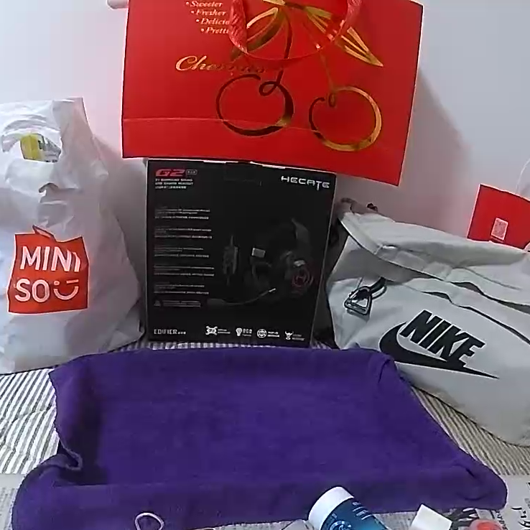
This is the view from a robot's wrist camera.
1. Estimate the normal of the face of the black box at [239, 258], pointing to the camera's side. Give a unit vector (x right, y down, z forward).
(0.13, 0.27, -0.95)
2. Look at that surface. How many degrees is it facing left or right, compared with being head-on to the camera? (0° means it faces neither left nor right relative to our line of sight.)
5 degrees right.
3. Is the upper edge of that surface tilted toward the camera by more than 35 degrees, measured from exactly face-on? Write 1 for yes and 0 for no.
0
